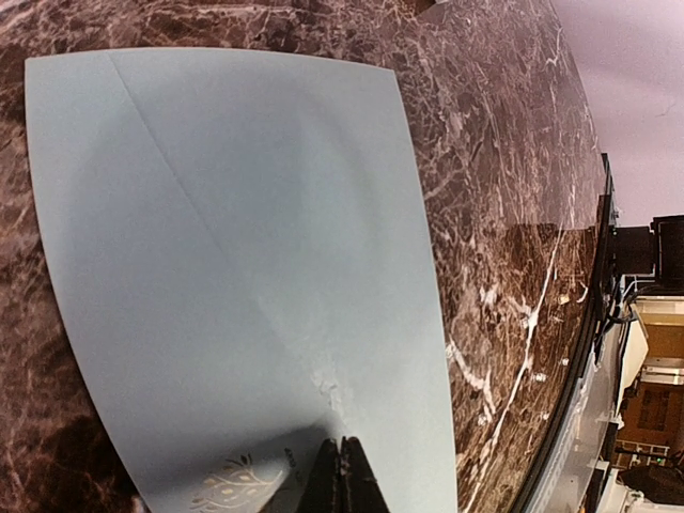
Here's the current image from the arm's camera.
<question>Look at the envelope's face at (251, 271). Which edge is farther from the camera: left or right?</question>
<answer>Right.</answer>
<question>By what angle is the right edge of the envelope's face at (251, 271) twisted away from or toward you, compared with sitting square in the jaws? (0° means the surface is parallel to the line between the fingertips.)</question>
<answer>40 degrees away.</answer>
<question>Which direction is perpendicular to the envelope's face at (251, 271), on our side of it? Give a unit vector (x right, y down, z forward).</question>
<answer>[0.65, -0.02, -0.76]</answer>
